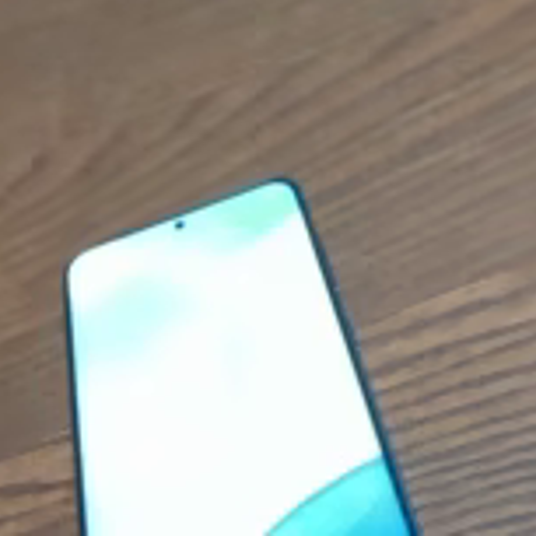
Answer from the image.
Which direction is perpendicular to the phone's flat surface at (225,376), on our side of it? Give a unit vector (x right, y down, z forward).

x=-0.28, y=-0.65, z=-0.71

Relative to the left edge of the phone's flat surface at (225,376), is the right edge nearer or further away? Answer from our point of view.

nearer

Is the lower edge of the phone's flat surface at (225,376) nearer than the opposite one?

yes

